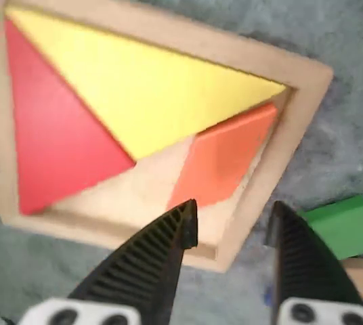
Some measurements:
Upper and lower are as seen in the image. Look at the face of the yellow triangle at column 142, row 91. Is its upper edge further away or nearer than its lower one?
Nearer
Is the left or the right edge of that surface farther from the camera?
The left edge
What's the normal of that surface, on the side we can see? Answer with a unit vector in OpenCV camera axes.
x=-0.12, y=0.57, z=-0.82
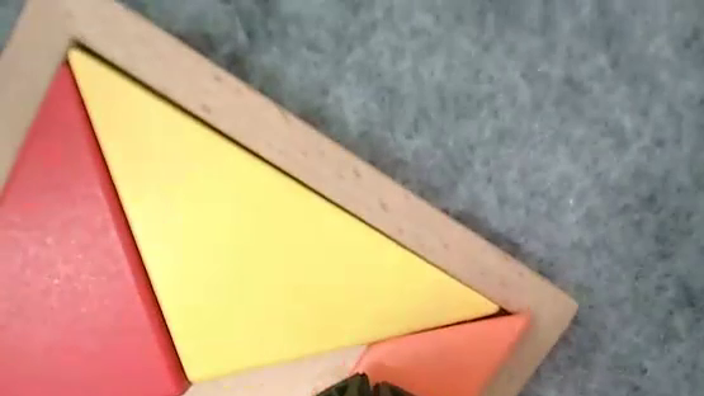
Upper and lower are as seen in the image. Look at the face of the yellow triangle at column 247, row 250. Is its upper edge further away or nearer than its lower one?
Nearer
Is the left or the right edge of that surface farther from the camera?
The left edge
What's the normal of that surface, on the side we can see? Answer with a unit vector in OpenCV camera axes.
x=-0.08, y=0.09, z=-0.99
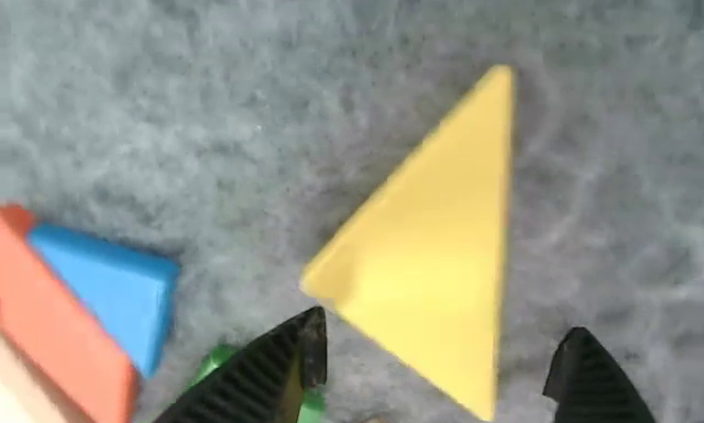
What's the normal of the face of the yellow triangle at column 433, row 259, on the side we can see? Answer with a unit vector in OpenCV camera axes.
x=-0.08, y=0.34, z=-0.94
